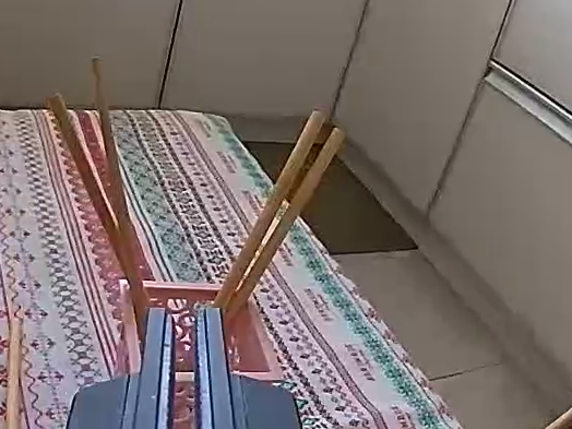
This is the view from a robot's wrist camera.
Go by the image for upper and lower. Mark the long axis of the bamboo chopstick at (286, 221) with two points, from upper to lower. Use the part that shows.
(342, 129) and (230, 312)
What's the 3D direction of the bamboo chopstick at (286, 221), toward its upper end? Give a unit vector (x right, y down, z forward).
x=0.52, y=-0.84, z=0.15
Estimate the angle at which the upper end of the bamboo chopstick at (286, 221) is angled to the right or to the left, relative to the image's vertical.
Right by 31°
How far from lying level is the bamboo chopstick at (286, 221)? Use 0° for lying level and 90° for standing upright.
49°
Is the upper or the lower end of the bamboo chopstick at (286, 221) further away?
Upper
